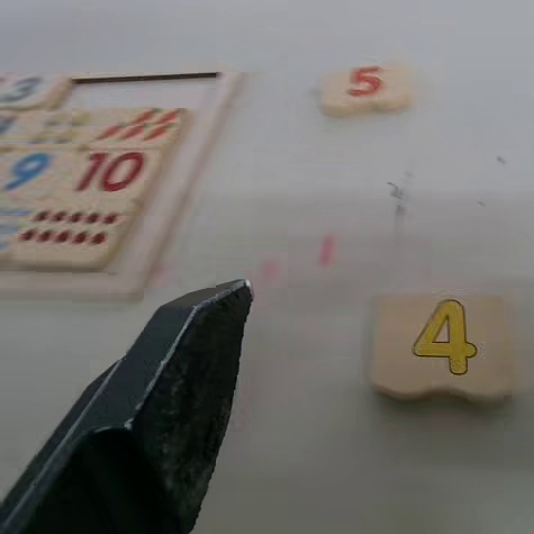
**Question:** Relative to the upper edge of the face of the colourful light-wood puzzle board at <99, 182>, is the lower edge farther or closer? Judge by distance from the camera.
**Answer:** closer

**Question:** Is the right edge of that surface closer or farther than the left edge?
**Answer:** closer

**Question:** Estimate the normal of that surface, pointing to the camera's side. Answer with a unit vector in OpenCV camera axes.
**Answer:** [-0.23, -0.59, -0.77]

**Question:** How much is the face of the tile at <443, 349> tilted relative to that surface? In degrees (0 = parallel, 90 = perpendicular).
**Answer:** 3 deg

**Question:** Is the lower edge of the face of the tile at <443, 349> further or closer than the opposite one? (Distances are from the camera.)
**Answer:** closer

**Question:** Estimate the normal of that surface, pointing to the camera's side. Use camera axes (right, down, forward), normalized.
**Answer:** [-0.26, -0.63, -0.74]

